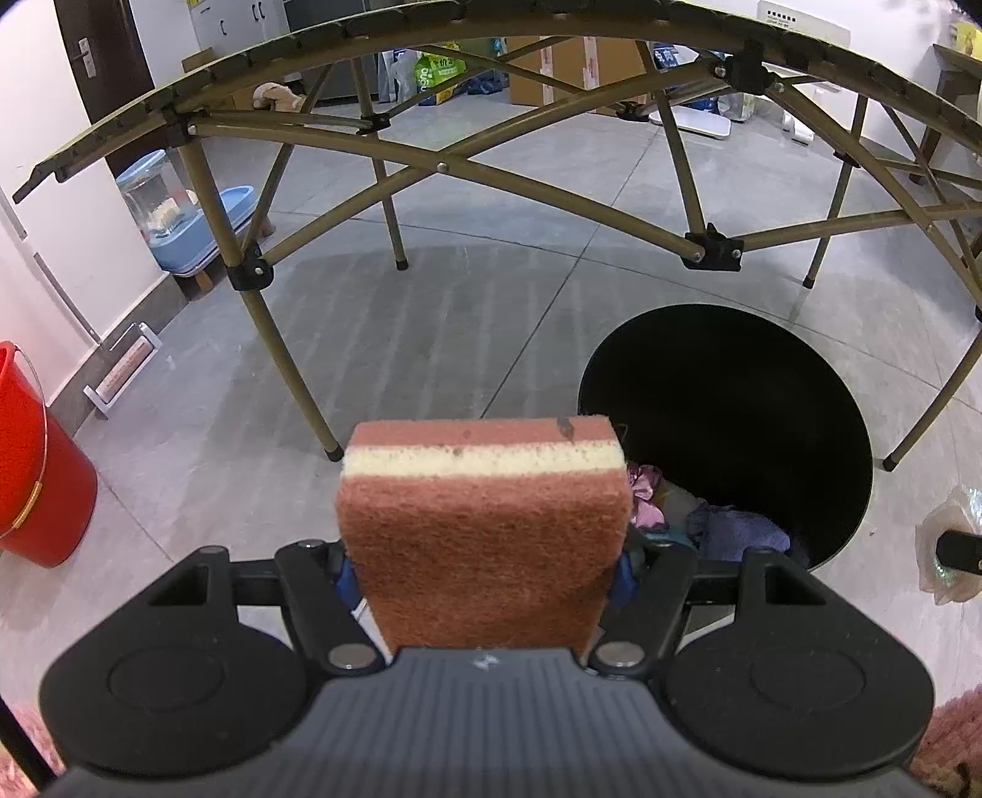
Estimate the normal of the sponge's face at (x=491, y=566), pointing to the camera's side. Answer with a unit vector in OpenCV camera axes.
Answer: x=0.03, y=0.47, z=-0.88
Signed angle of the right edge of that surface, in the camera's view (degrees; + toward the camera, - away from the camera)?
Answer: -3
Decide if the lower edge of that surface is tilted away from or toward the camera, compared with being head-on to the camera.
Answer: Away from the camera.
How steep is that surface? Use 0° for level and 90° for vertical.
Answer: 67°.
